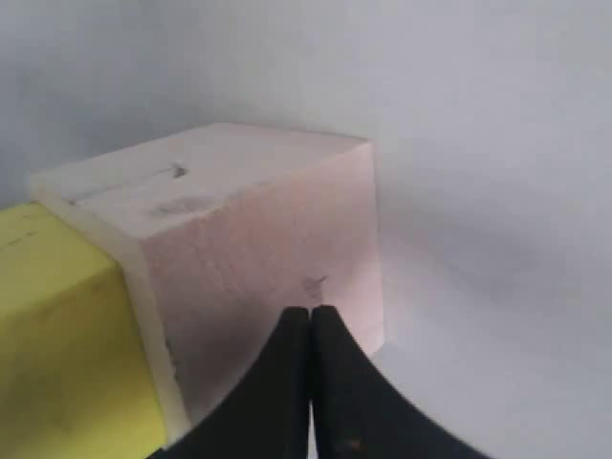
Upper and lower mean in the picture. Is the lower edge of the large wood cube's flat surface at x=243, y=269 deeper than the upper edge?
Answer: yes
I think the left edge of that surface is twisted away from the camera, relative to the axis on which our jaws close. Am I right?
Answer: no
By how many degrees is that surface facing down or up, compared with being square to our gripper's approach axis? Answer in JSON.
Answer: {"direction": "up", "degrees": 4}
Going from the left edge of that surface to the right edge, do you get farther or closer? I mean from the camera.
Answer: farther
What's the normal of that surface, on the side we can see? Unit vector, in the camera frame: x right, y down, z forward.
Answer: (0.70, 0.24, -0.67)
